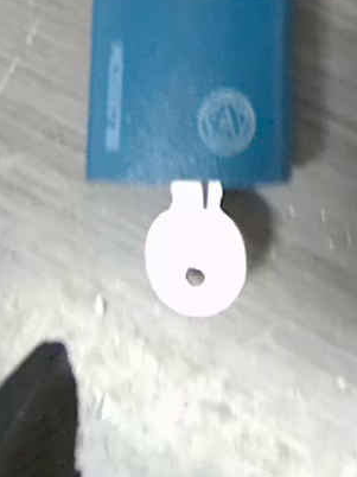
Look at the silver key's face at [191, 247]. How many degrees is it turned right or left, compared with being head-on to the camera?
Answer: left by 26°
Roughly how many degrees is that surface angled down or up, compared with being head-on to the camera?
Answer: down by 17°
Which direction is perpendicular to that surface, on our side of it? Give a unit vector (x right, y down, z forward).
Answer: x=-0.43, y=0.26, z=-0.86
